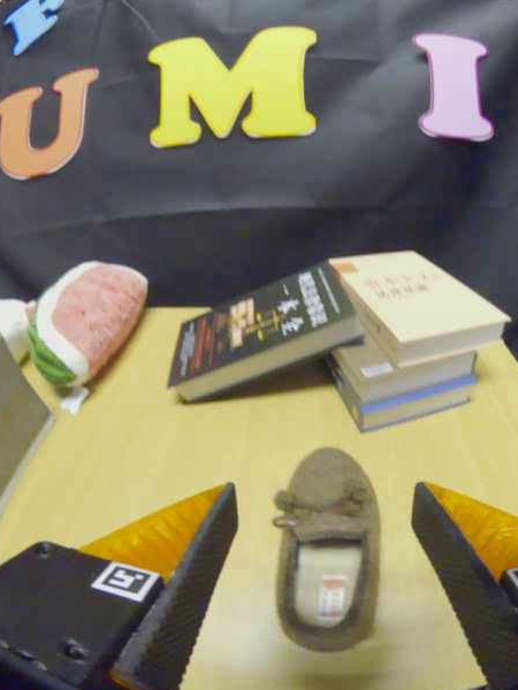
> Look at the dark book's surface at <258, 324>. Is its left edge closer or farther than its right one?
Farther.
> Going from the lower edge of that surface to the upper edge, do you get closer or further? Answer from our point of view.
Further.
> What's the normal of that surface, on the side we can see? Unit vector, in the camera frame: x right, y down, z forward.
[-0.46, -0.67, -0.58]
